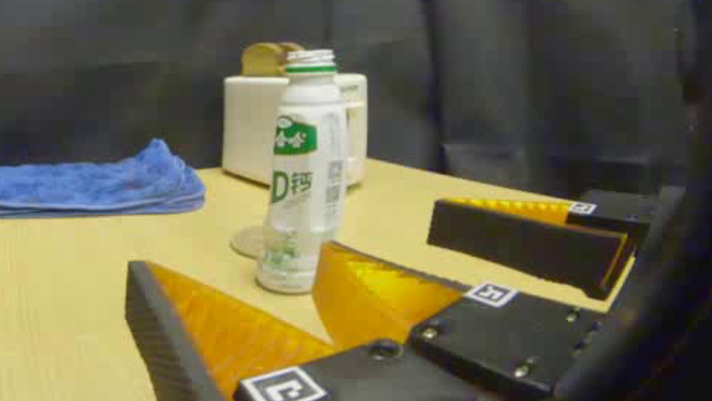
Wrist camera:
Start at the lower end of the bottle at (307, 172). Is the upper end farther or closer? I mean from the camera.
Closer.
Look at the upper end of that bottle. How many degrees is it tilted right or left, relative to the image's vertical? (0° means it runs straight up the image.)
Right by 6°.
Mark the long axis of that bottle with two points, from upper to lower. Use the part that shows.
(311, 50) and (286, 292)
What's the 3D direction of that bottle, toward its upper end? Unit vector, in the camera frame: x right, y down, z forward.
[0.10, -0.95, -0.29]
